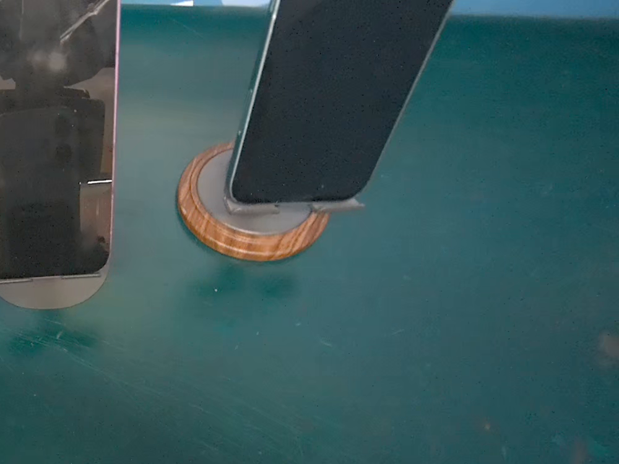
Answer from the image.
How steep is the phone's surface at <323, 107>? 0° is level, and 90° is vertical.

68°

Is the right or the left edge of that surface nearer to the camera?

The left edge

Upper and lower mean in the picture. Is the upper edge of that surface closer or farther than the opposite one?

Closer

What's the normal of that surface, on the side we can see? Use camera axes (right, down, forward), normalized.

(0.43, 0.49, -0.76)

